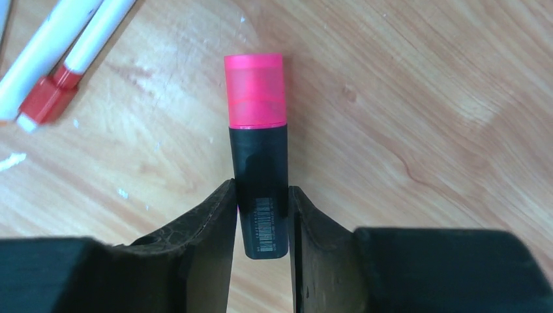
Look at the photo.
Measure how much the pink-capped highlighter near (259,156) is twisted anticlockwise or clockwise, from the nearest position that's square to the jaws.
Anticlockwise by 1 deg
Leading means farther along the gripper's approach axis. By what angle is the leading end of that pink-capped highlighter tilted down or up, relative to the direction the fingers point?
Up by 60 deg
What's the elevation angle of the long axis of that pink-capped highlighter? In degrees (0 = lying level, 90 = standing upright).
0 deg
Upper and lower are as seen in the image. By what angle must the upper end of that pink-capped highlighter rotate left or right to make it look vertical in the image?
Turn it right by 3 deg
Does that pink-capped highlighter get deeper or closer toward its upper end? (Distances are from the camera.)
Closer
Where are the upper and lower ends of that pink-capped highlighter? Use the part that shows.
(254,54) and (265,259)
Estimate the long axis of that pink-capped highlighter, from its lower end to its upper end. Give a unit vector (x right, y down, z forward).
[-0.03, -0.94, -0.35]
